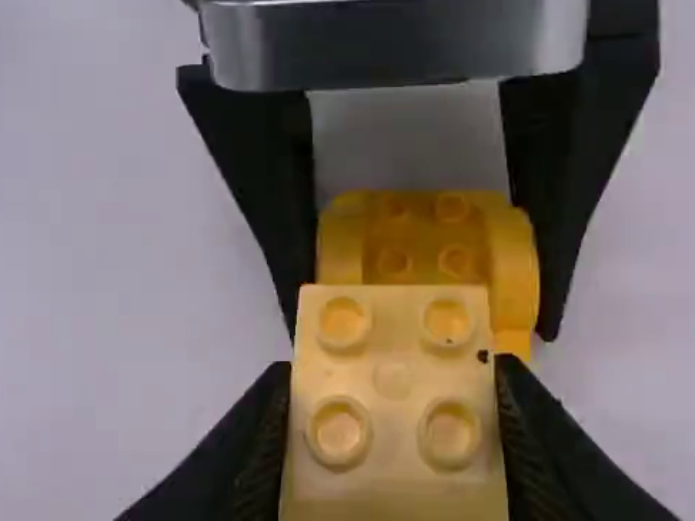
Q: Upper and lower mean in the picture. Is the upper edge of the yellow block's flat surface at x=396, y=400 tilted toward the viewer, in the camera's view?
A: No
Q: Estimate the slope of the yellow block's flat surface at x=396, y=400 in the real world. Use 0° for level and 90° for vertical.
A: 2°
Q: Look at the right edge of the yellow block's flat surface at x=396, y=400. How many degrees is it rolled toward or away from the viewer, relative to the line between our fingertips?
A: 2° away
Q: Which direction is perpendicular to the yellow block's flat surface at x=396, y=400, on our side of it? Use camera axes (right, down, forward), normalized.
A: x=-0.05, y=-0.37, z=-0.93
